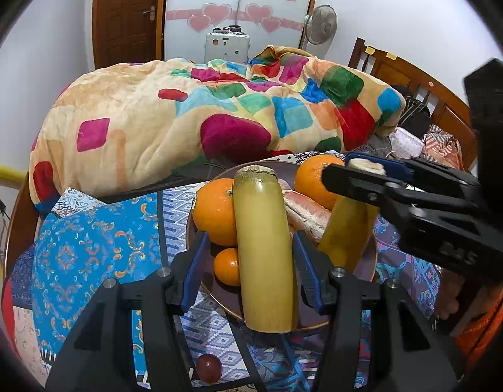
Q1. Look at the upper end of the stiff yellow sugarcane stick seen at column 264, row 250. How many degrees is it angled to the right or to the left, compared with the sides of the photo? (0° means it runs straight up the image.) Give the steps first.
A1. Ends: upper column 254, row 164; lower column 274, row 334
Result: 7 degrees left

